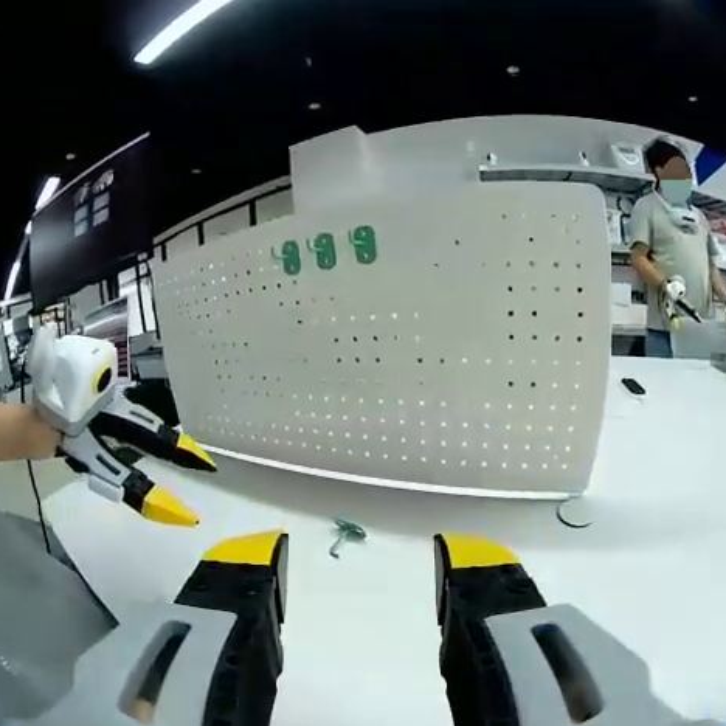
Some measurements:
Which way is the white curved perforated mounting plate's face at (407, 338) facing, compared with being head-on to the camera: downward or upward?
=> down
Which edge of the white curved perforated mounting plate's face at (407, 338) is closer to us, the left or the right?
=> right
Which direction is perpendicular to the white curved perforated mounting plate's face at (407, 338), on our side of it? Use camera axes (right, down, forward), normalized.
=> (-0.39, 0.25, -0.89)
